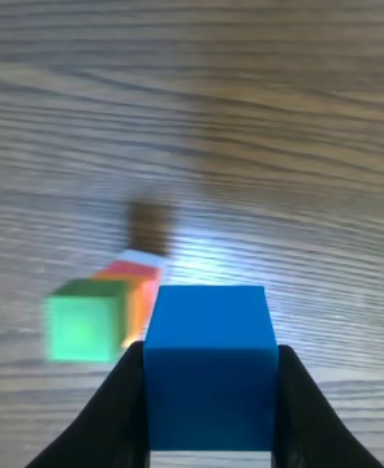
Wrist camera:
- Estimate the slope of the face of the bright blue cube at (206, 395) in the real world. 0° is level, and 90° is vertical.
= 4 deg
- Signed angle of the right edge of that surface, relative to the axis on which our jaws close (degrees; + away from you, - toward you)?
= 5
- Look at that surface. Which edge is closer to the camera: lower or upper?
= The upper edge
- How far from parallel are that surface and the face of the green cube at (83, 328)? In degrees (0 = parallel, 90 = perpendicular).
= 4 deg
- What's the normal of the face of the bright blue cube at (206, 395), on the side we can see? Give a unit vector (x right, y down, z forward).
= (-0.04, 0.20, -0.98)
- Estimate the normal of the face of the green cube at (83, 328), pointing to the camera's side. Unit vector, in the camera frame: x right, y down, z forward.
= (-0.06, 0.14, -0.99)
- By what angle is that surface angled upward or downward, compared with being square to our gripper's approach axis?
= 26 deg upward
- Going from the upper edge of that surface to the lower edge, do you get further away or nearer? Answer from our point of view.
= Further away
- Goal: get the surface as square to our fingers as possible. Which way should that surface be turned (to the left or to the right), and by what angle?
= Turn it 4 deg to the left
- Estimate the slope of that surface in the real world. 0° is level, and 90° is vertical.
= 2 deg
